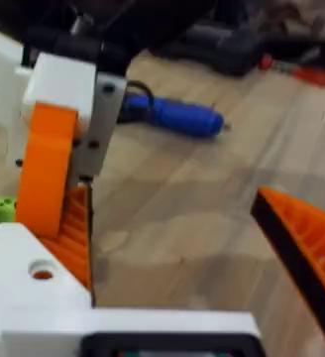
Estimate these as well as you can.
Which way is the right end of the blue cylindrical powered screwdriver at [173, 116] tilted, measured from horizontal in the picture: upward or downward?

downward

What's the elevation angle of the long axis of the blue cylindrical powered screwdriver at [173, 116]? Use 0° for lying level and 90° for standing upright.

2°

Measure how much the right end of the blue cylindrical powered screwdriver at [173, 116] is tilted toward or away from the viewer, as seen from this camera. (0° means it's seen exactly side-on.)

toward the viewer by 13°

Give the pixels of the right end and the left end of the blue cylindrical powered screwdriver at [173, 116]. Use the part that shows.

[225, 128] and [123, 104]

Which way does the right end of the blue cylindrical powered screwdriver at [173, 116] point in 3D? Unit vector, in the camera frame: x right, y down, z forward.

x=0.94, y=0.29, z=-0.20

